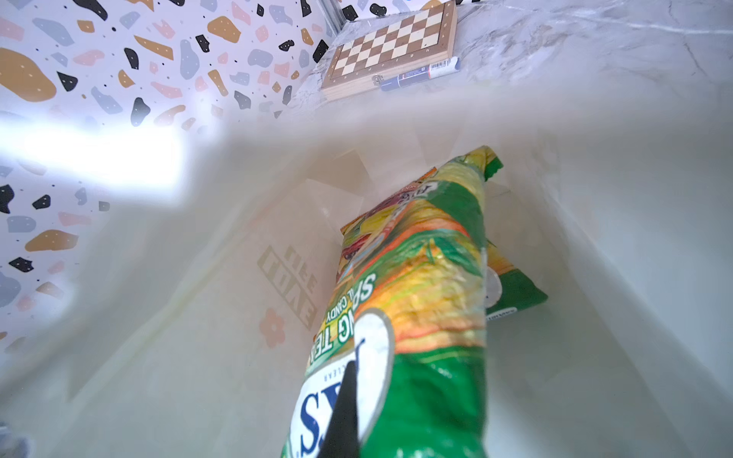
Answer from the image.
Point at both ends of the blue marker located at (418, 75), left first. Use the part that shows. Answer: (380, 87) and (459, 62)
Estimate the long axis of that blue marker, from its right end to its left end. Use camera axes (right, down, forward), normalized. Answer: x=-0.84, y=-0.03, z=0.54
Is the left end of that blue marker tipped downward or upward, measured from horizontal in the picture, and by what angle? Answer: 18° down
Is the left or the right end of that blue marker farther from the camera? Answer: Left
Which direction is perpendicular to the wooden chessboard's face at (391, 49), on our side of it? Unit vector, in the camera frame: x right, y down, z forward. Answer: x=-0.43, y=-0.43, z=-0.79
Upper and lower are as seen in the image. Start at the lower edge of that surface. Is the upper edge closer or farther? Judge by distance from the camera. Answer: Farther
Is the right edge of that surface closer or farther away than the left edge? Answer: Closer
